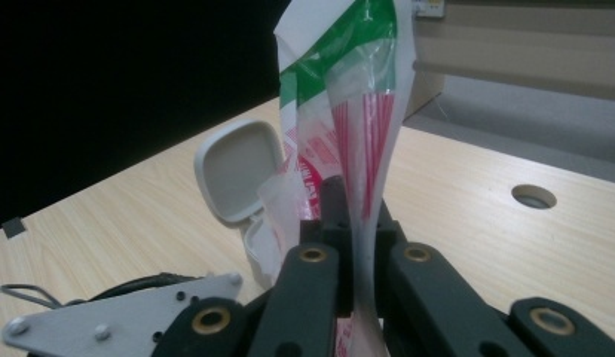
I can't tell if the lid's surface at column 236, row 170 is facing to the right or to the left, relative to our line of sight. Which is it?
right

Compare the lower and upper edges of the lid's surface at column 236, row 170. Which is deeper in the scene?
the lower edge

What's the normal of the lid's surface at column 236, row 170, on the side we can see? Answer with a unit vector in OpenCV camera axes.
[0.78, 0.31, -0.55]

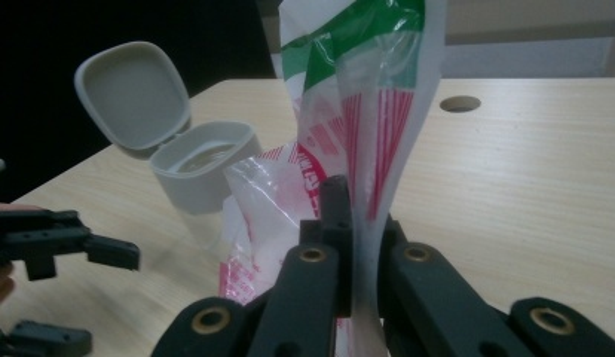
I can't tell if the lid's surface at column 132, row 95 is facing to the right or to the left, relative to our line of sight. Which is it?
right

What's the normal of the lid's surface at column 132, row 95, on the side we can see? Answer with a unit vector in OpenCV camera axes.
[0.84, 0.14, -0.53]

